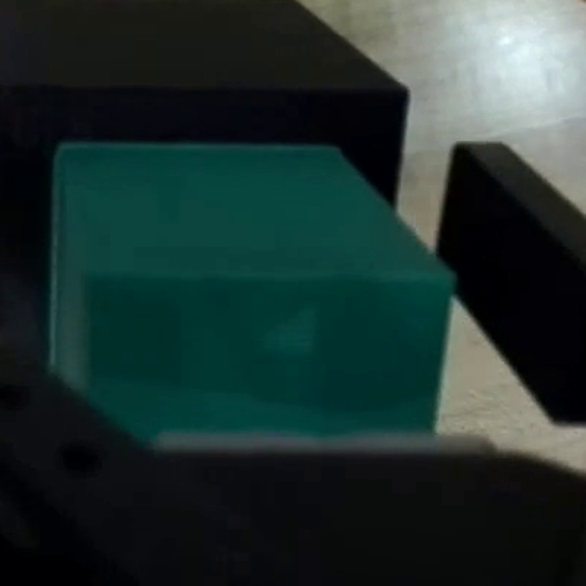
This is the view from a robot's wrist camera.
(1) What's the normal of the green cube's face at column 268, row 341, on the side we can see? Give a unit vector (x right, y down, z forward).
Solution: x=0.21, y=0.30, z=-0.93
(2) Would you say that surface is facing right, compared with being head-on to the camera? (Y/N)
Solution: Y
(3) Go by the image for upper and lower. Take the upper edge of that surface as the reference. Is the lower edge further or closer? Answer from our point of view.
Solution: Further
